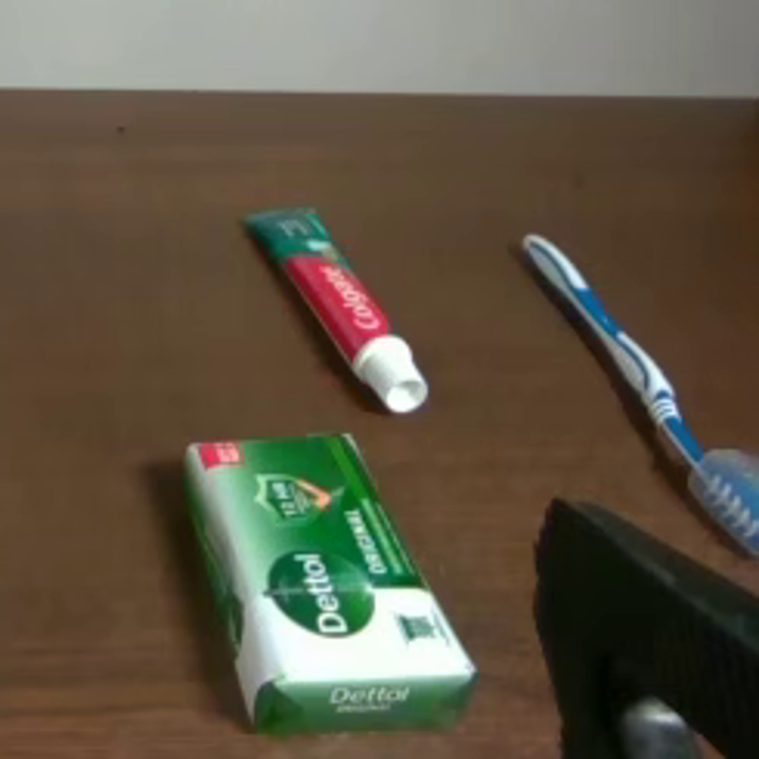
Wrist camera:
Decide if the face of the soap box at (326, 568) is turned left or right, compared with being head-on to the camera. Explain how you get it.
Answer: Normal (right, down, forward): [0.23, -0.78, -0.59]
Result: right
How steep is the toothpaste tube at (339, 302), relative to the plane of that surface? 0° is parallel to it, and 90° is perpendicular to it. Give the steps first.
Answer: Ends: upper (270, 201); lower (412, 409)
Axis, lower to upper (right, down, forward): [-0.37, -0.59, 0.72]
Other normal: [0.23, -0.78, -0.59]
Result: 2°
